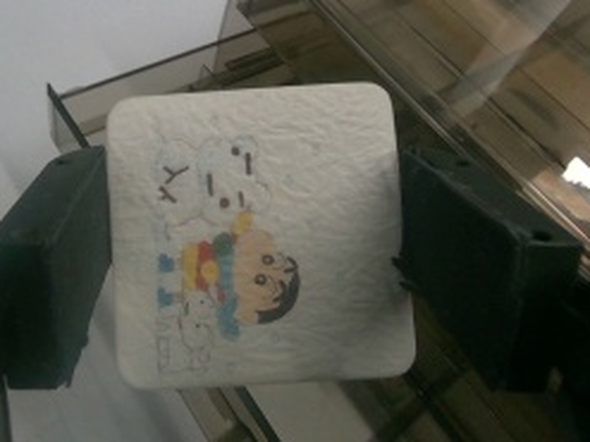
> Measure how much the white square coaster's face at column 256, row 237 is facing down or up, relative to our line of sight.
0 deg
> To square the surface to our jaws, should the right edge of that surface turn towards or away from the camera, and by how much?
0 deg
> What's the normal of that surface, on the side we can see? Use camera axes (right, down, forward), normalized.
x=0.17, y=-0.03, z=-0.98
